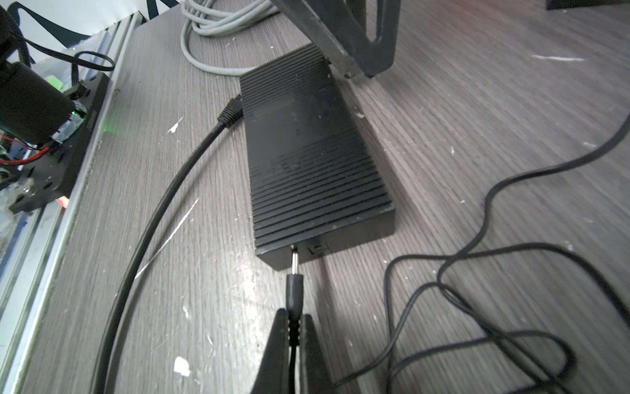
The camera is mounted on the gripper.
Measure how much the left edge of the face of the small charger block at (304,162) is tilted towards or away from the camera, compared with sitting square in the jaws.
16 degrees away
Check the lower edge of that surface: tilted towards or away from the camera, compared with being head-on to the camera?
towards
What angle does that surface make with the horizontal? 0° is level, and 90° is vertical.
1 degree
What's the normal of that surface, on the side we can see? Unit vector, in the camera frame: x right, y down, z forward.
[-0.22, -0.47, -0.85]
